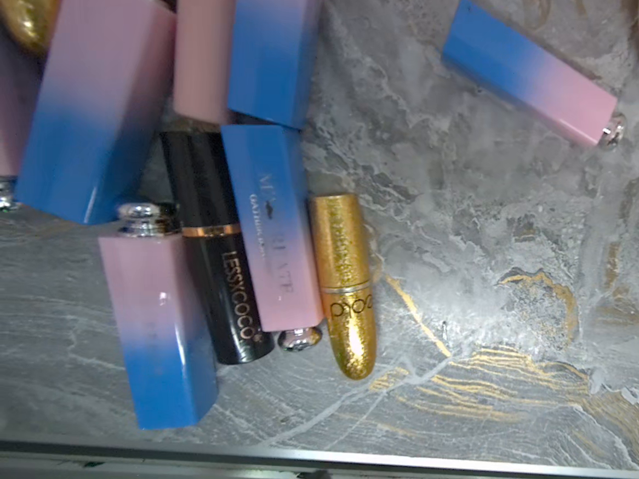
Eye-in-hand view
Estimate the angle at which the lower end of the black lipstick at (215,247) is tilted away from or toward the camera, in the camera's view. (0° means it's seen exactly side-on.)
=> 8 degrees away
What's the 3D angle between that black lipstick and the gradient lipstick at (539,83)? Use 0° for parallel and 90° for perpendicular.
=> 62 degrees
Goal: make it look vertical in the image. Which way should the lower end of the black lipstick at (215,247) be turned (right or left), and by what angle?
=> turn it 14 degrees left
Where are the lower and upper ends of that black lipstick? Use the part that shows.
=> (244,363) and (182,117)
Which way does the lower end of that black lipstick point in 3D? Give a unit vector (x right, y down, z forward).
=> (0.15, 0.98, 0.15)
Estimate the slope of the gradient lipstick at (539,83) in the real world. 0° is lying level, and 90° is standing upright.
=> 1 degree
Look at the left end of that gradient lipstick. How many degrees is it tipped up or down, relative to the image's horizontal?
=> 33 degrees up
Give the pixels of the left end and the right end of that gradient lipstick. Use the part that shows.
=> (450,26) and (621,136)
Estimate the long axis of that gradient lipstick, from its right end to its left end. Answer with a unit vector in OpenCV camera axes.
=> (-0.92, -0.36, 0.14)
